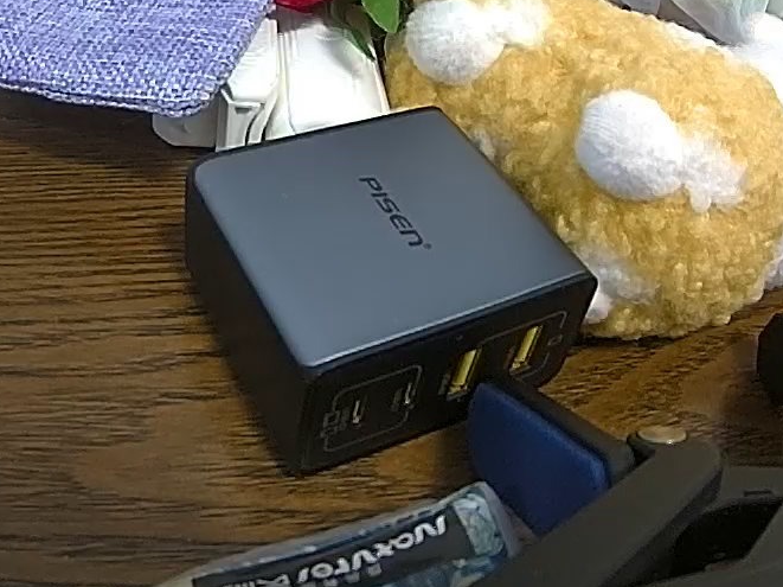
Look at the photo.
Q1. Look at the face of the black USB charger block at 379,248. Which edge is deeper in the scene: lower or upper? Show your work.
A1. Normal (right, down, forward): [0.15, -0.66, -0.74]
Result: Upper

